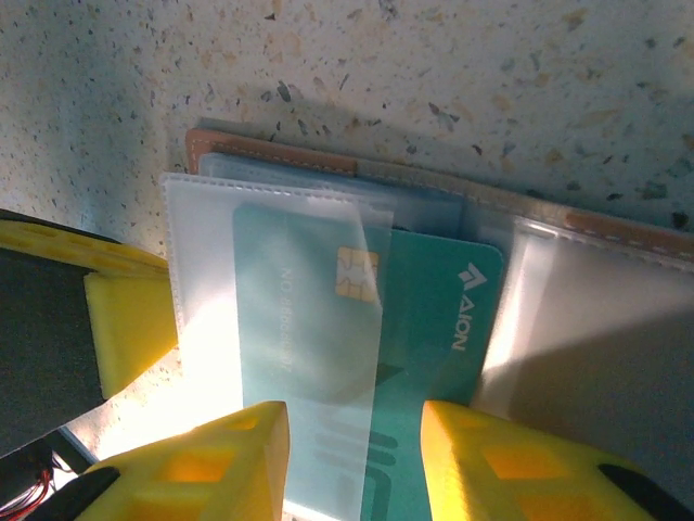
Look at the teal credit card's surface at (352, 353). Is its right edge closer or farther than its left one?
Closer
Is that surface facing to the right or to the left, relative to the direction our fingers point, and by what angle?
Left by 29 degrees
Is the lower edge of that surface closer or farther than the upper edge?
Farther
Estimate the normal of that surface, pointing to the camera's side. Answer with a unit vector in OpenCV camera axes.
(-0.49, 0.30, -0.82)
